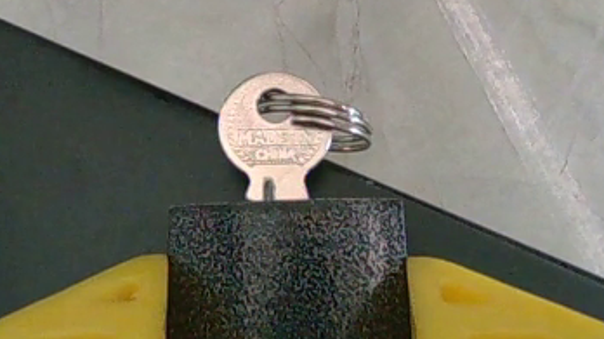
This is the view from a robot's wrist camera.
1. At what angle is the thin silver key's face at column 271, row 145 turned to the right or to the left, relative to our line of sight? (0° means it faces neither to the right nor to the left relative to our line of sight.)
3 deg right
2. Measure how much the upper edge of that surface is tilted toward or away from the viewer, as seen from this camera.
19 deg away
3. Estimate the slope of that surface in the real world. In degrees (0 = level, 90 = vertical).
7 deg
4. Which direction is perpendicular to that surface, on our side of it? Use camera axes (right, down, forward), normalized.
(0.09, -0.29, -0.95)
